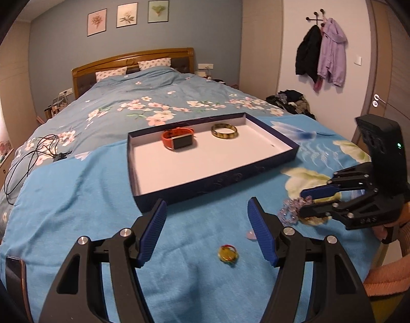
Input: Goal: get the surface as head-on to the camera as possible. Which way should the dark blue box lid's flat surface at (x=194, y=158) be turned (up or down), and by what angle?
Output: Turn it 53 deg down
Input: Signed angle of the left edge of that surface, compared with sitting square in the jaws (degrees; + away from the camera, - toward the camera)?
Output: -1
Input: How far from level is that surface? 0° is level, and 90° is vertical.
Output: 1 deg
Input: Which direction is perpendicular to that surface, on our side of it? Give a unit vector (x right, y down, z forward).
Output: (0.02, -0.79, -0.61)
